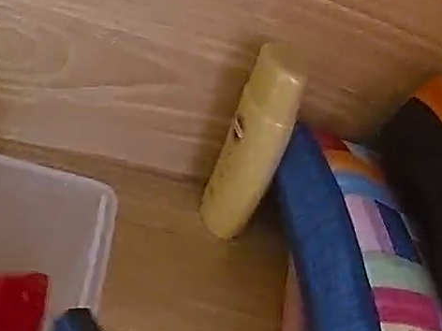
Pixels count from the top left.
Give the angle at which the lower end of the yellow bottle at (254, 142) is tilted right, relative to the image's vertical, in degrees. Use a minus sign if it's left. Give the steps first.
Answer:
Ends: lower (213, 234); upper (289, 48)
Result: -22
